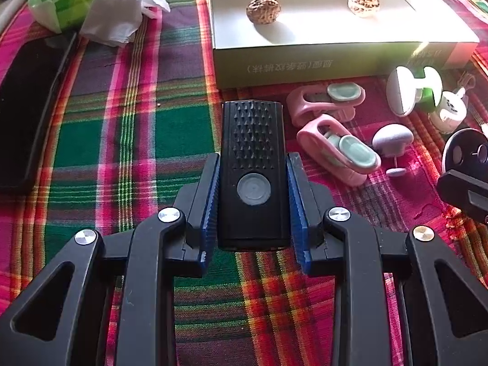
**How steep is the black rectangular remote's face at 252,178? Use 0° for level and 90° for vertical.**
7 degrees

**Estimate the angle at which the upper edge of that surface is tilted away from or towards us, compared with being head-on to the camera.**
Away by 17 degrees

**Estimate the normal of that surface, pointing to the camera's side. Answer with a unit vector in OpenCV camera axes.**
x=-0.02, y=-0.27, z=-0.96

